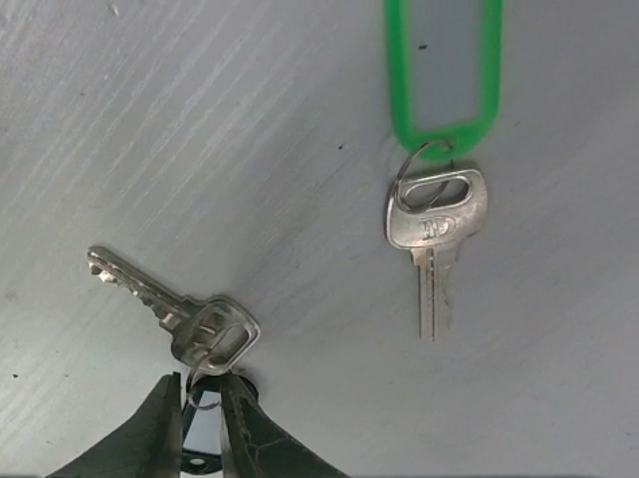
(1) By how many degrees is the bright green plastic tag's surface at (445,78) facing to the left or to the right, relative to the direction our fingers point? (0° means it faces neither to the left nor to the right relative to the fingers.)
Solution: 1° right
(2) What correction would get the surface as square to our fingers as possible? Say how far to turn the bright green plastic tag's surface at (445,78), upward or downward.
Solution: turn it 17° down
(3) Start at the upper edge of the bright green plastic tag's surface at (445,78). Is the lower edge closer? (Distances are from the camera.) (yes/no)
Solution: no
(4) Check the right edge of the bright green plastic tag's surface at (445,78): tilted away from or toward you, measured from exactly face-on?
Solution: away
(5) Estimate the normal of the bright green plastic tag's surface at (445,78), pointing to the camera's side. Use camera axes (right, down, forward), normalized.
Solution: (0.20, 0.42, -0.88)
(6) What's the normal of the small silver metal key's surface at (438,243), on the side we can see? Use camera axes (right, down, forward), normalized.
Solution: (0.21, 0.47, -0.86)
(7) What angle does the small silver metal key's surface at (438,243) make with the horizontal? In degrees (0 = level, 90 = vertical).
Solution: 2°
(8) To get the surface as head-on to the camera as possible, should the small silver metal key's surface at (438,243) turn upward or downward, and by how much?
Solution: turn it 31° up
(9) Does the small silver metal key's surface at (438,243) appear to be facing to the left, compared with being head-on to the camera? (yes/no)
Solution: no
